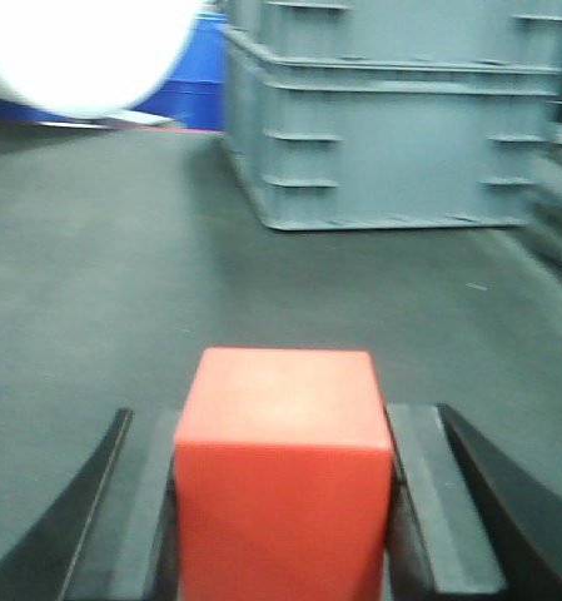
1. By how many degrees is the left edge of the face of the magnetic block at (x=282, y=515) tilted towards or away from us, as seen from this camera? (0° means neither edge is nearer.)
3° away.
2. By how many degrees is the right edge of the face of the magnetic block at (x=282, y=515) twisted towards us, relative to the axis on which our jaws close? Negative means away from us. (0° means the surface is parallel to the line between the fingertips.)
3
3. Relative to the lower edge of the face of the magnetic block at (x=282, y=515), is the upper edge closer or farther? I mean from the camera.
Closer.
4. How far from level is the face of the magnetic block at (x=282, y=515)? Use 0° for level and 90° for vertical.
83°.
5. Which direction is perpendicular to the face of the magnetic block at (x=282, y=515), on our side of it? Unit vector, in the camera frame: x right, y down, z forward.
x=-0.04, y=0.36, z=-0.93
